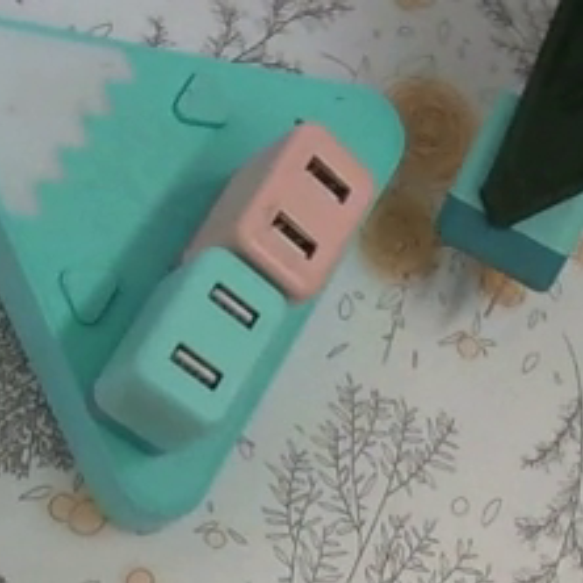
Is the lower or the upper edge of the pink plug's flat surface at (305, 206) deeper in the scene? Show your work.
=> Normal (right, down, forward): (0.45, -0.25, -0.86)
Result: Upper.
